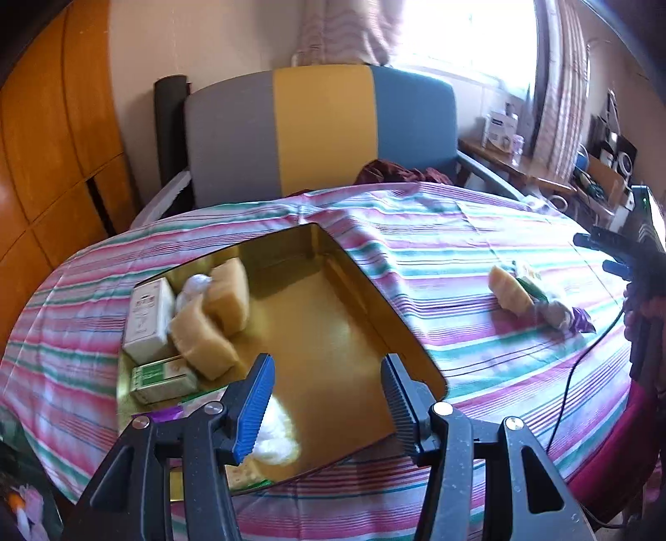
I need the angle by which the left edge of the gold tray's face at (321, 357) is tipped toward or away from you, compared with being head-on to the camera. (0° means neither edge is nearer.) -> away by 5°
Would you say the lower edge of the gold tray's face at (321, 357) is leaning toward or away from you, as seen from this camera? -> toward
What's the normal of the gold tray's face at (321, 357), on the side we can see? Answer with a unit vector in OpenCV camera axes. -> [-0.05, -0.74, -0.67]
